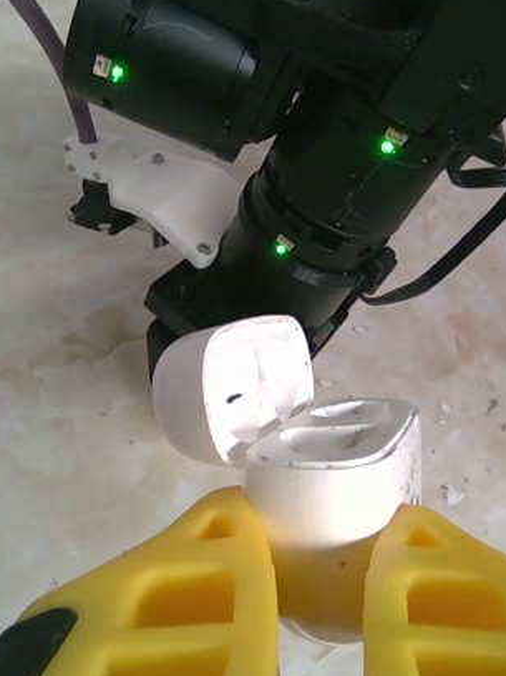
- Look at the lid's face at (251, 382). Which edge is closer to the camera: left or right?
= Left
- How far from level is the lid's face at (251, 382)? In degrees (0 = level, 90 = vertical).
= 44 degrees
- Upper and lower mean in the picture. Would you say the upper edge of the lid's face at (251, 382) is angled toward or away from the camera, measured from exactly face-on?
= Away
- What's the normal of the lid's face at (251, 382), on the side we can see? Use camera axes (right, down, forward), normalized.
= x=0.88, y=-0.17, z=-0.44
